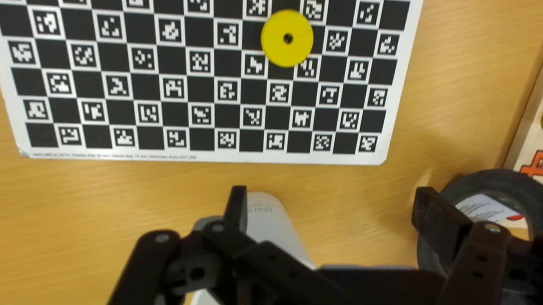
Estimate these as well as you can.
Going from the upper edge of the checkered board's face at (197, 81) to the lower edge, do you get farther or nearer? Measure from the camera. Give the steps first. Normal (right, down, forward): [0.08, 0.40, -0.91]
Result: farther
